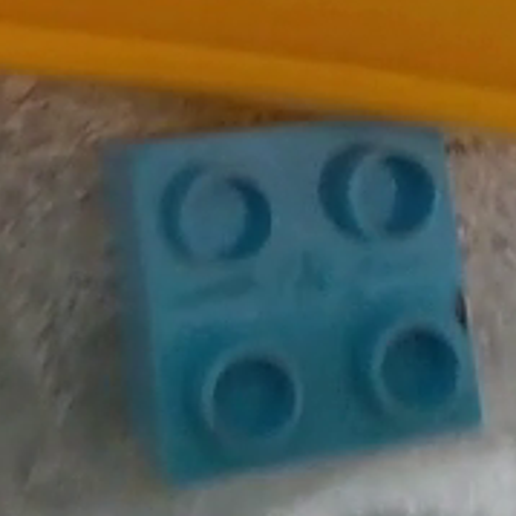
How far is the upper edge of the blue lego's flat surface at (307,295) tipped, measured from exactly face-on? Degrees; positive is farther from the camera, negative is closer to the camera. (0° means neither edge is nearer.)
-8
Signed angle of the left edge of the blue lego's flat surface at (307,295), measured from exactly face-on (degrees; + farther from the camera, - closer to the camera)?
-14
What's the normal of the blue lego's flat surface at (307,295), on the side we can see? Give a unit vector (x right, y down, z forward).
[0.20, 0.11, -0.97]
